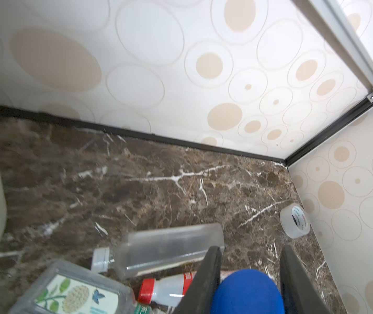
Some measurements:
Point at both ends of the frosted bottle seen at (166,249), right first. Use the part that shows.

(223,233) and (90,269)

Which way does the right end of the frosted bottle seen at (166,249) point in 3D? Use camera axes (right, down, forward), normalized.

(0.93, 0.05, 0.37)

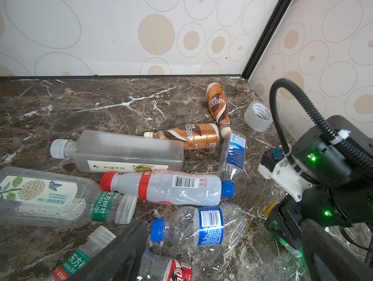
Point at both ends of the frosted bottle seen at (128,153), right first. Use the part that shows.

(183,156) and (50,151)

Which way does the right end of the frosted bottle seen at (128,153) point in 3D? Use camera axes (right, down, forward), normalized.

(0.98, 0.07, 0.17)

